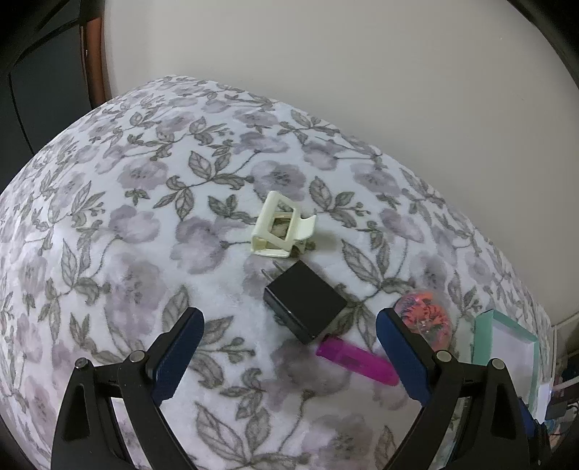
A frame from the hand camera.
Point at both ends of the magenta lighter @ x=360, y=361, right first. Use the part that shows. x=400, y=379 and x=320, y=342
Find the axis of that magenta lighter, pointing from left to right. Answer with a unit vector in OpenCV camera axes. x=0.86, y=0.50, z=-0.10
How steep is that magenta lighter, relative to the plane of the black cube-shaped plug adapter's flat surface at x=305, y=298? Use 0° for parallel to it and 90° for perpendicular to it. 7 degrees
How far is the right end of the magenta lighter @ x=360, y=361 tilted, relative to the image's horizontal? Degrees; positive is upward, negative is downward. -25
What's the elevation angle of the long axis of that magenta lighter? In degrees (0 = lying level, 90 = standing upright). 1 degree
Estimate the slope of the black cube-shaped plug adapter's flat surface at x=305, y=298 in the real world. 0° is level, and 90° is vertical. 6 degrees
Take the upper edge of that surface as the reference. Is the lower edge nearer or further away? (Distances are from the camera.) nearer
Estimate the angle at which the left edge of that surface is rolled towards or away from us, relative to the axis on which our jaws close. 6 degrees towards
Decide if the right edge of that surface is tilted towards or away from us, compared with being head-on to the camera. away
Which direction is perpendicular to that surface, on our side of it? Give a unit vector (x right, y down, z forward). x=0.12, y=-0.60, z=-0.79
